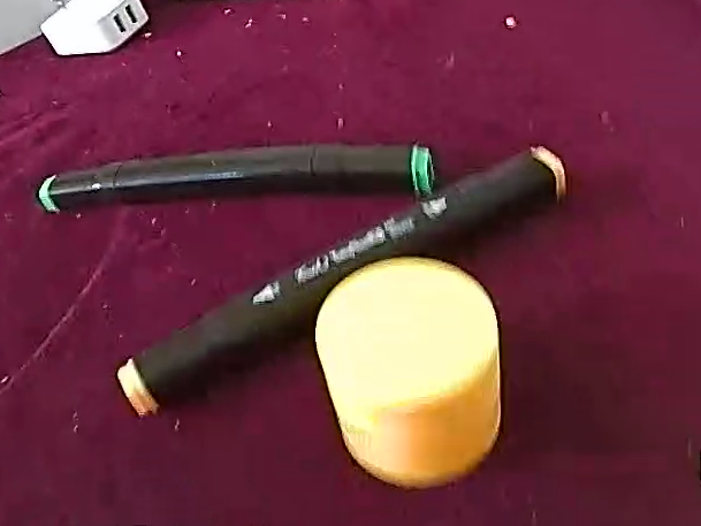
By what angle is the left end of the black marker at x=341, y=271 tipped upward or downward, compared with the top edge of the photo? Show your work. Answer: Ends: left x=126, y=396; right x=559, y=159
Result: 29 degrees downward
